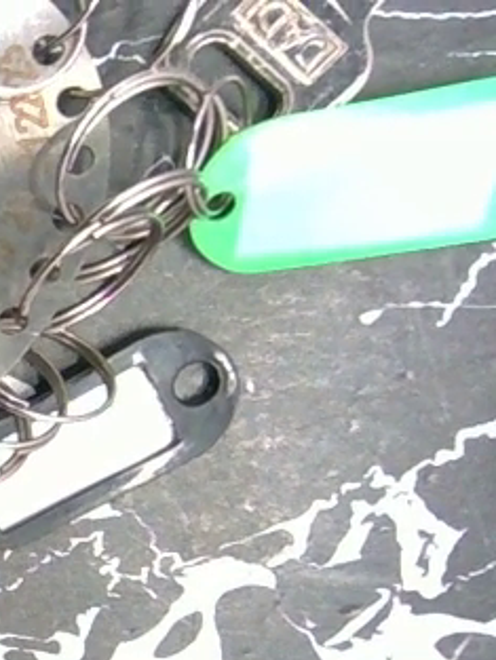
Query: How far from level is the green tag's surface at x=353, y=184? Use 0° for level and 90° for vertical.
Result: 5 deg.
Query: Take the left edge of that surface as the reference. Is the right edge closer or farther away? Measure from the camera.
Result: Farther away.
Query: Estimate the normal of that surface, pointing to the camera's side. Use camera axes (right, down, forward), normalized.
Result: x=0.39, y=0.04, z=-0.92
